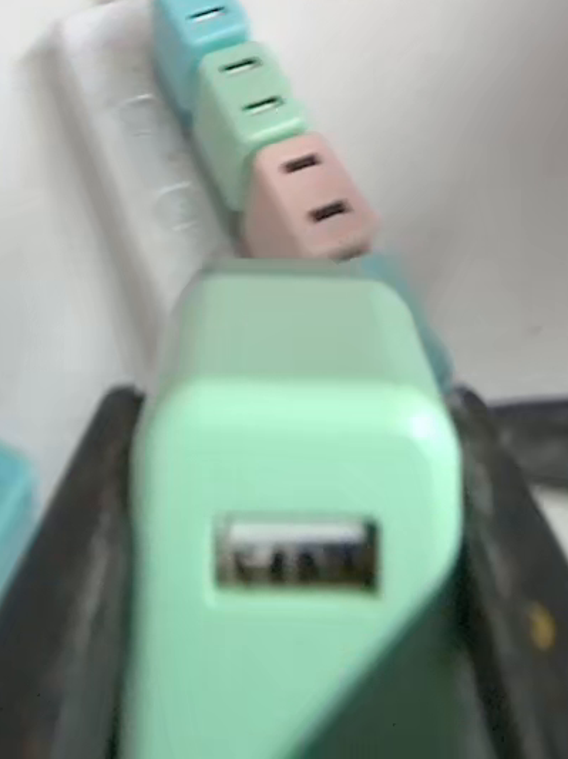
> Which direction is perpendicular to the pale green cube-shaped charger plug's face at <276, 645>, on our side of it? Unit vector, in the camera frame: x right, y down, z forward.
[0.04, 0.40, -0.91]
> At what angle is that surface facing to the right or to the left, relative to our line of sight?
2° right.
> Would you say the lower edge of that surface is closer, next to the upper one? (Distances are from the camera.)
No.
